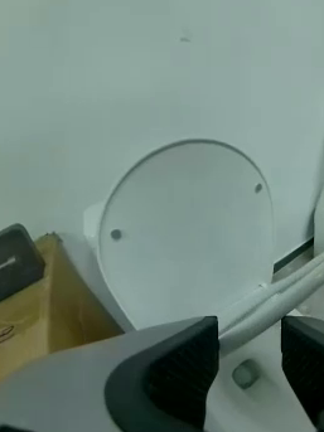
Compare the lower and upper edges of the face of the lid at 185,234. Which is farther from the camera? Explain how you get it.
Normal (right, down, forward): (0.28, 0.28, -0.92)
Result: Lower.
